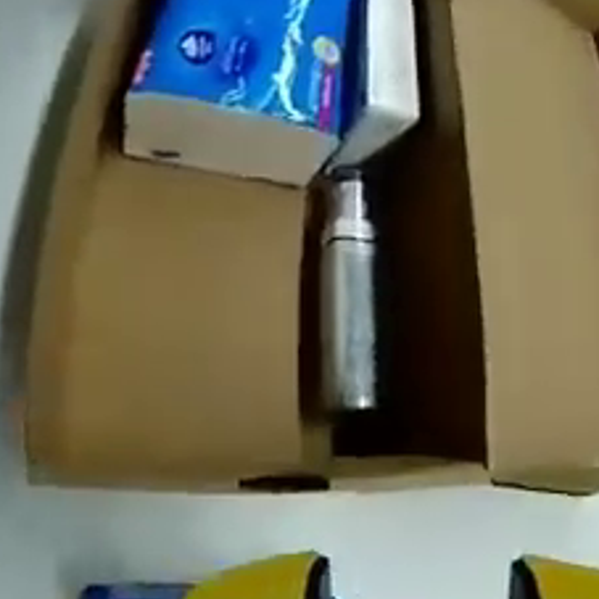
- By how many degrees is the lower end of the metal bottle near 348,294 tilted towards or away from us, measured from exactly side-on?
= Towards by 21°.
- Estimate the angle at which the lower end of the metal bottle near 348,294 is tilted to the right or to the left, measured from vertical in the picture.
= Right by 1°.
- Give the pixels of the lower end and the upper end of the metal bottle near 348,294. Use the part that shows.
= 351,412 and 345,175
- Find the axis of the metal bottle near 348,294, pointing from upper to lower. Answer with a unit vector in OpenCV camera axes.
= (0.00, 0.94, -0.33)
